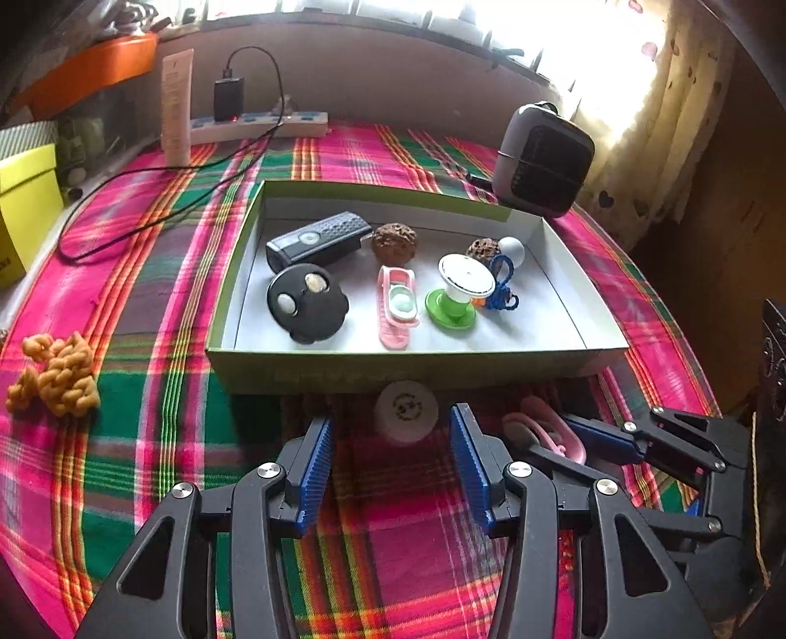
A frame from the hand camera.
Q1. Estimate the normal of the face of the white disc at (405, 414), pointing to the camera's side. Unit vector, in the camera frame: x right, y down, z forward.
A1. x=0.22, y=-0.49, z=-0.84

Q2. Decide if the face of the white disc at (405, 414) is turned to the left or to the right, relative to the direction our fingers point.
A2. to the right

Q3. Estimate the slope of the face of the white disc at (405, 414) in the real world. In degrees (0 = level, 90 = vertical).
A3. 10 degrees

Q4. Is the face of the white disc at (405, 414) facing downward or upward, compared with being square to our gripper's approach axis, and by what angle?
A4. 43 degrees upward

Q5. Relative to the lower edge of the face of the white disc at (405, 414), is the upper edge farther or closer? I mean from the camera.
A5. farther

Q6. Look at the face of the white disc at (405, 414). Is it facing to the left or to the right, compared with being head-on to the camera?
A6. to the right

